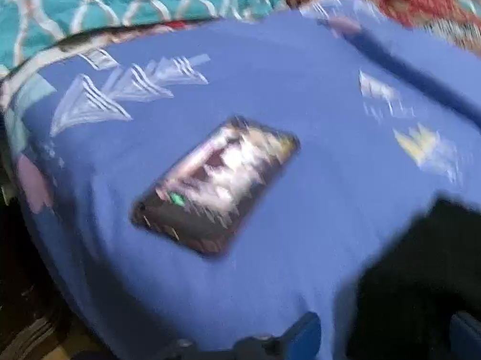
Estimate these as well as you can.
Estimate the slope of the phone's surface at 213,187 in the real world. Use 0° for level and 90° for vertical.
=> 1°
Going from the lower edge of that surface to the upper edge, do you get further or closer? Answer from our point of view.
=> further
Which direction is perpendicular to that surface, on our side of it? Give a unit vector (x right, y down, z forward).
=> [0.17, -0.76, -0.63]
